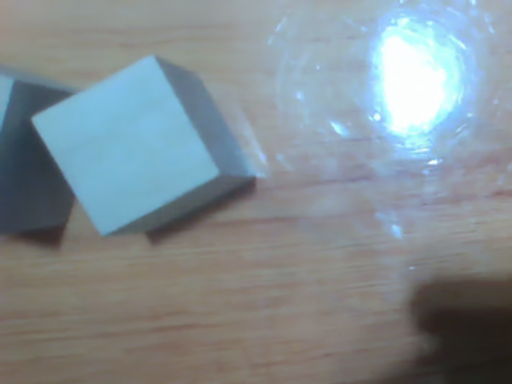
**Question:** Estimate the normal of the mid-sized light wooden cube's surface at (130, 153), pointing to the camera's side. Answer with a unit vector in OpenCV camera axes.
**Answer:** x=-0.25, y=0.02, z=-0.97

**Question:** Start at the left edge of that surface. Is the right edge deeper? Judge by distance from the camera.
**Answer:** No.

